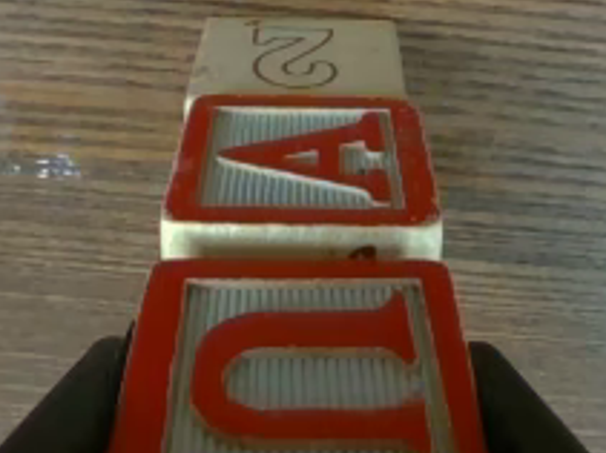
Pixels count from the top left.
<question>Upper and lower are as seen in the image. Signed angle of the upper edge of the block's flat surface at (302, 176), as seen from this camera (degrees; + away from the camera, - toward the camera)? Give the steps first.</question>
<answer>Normal (right, down, forward): (-0.01, -0.82, -0.57)
Result: 59</answer>
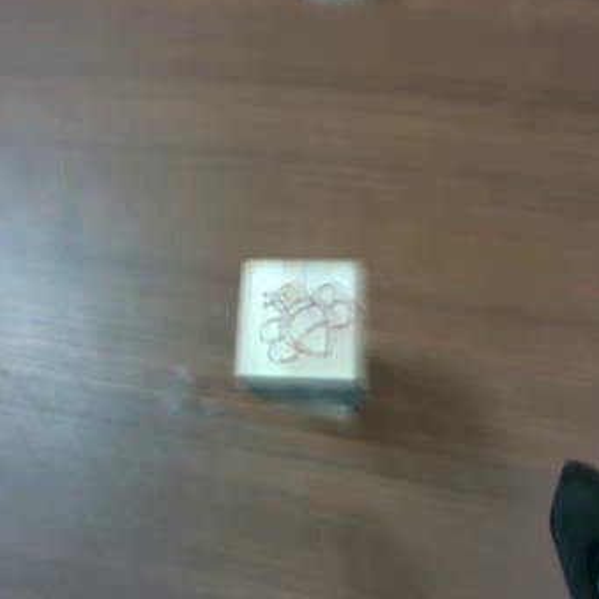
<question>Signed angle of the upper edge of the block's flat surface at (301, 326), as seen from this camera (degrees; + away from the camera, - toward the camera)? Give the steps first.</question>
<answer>Normal (right, down, forward): (-0.10, -0.28, -0.96)
Result: 13</answer>
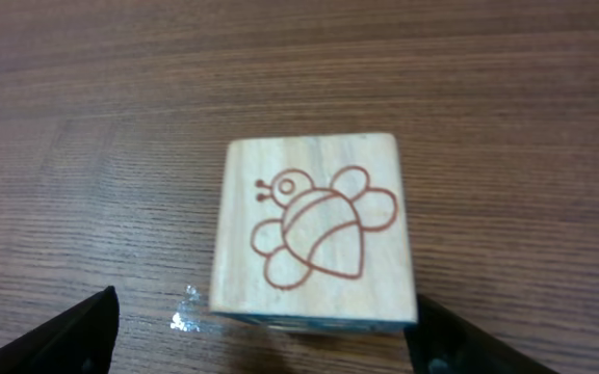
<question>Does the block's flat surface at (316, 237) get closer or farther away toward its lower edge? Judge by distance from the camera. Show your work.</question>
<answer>Normal (right, down, forward): (-0.09, -0.39, -0.92)
Result: closer</answer>
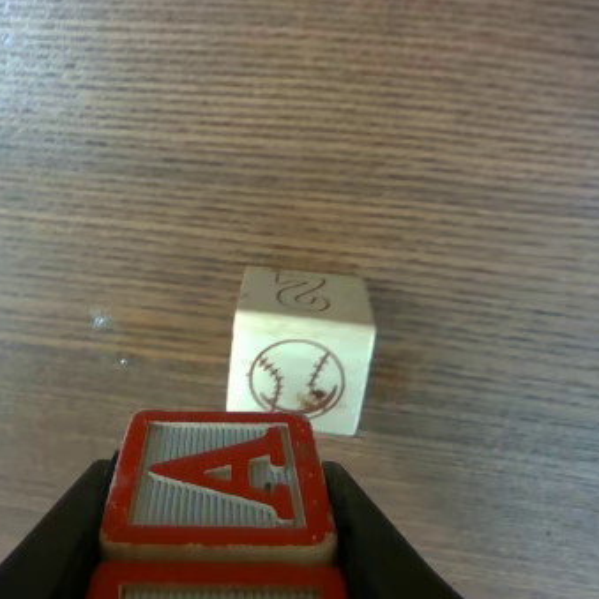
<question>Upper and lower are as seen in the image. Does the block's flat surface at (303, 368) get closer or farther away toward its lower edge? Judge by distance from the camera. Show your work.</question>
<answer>Normal (right, down, forward): (0.01, 0.28, -0.96)
Result: farther away</answer>
